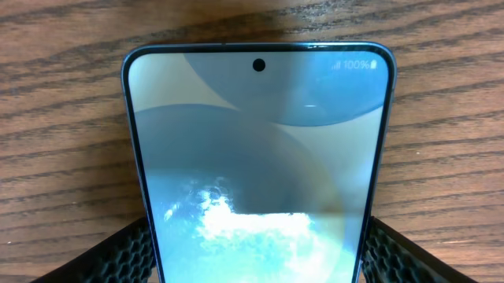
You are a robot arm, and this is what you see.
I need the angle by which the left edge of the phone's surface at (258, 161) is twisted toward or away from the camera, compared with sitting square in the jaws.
0 deg

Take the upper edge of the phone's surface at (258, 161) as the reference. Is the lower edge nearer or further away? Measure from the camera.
further away

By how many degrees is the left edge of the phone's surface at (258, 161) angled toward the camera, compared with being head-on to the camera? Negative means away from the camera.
1

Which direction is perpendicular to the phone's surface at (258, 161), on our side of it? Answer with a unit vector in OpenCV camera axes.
(0.00, 0.33, -0.94)

